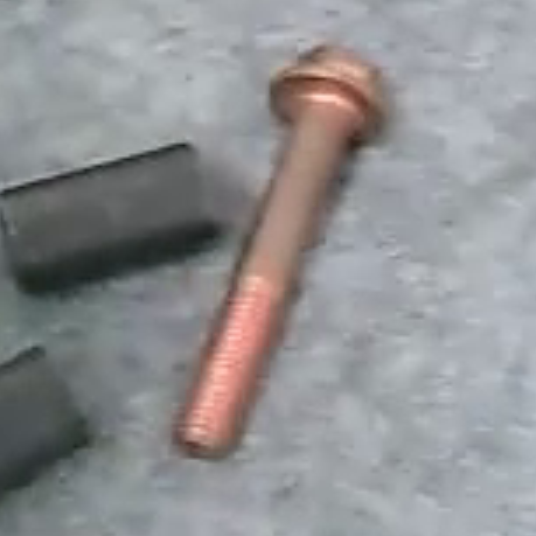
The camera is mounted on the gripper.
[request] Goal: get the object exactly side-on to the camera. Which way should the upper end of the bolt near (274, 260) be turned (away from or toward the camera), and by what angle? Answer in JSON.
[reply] {"turn": "toward", "degrees": 28}
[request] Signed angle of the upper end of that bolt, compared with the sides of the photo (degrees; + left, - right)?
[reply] -21
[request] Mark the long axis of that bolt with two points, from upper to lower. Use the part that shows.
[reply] (352, 53) and (199, 458)
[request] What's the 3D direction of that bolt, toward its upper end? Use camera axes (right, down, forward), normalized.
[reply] x=0.30, y=-0.83, z=0.46
